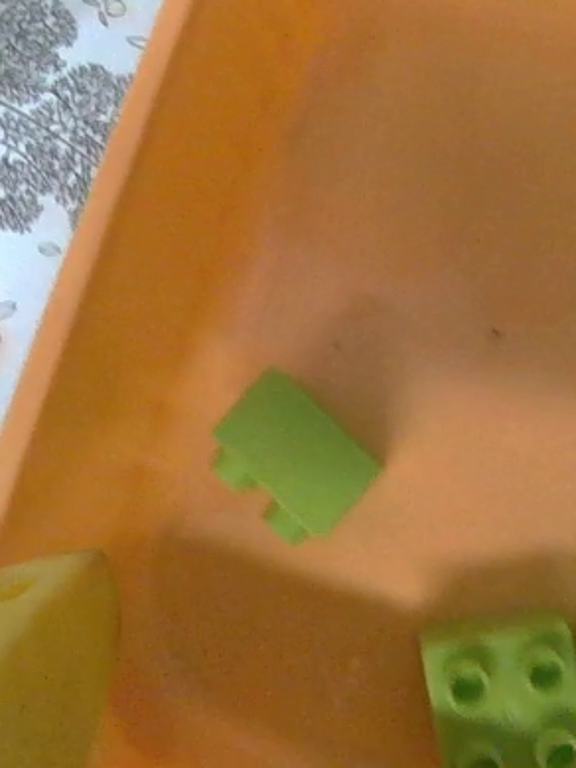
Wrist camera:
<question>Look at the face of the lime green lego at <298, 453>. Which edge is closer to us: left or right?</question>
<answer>The right edge</answer>
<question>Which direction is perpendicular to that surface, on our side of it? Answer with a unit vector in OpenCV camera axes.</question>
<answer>x=-0.16, y=-0.13, z=-0.98</answer>
